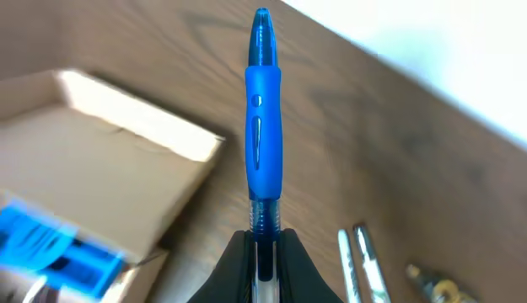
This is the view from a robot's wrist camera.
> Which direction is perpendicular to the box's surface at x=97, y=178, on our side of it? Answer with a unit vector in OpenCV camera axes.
[0.32, -0.77, -0.55]
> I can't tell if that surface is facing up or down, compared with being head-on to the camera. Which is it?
up
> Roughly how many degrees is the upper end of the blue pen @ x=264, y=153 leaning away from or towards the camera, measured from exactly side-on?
8 degrees towards the camera
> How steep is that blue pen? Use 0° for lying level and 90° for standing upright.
19 degrees
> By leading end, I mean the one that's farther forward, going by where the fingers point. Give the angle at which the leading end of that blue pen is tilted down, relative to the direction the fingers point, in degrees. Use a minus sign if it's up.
-71
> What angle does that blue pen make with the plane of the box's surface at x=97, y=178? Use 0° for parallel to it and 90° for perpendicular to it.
55 degrees
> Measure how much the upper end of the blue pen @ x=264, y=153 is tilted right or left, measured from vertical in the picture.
1 degree left
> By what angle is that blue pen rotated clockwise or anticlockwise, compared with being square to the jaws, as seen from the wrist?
1 degree anticlockwise
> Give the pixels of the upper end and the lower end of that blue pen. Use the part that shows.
x=263, y=7 and x=266, y=301
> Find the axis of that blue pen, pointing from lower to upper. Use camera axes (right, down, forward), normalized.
[-0.01, -1.00, -0.10]
